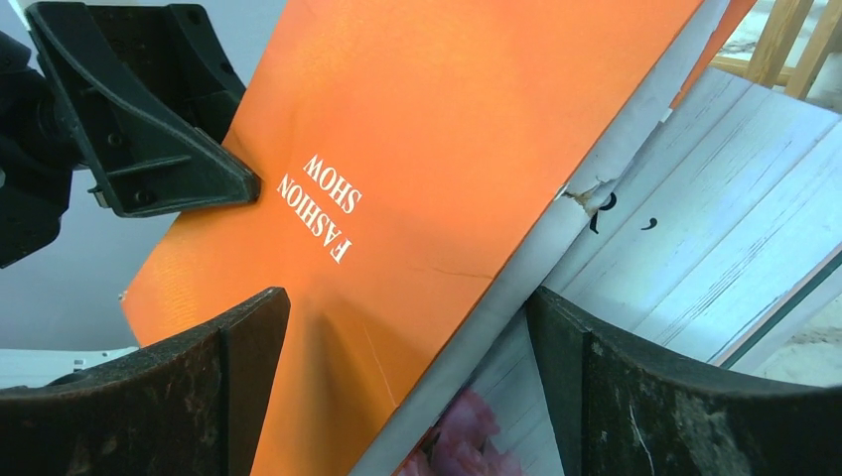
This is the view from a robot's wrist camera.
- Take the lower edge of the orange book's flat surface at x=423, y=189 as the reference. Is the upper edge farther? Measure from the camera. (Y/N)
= Y
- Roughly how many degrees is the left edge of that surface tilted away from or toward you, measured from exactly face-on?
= 36° away from me
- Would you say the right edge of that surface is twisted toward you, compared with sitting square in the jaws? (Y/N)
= Y
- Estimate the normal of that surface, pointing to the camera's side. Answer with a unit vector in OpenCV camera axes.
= x=-0.56, y=-0.18, z=-0.81
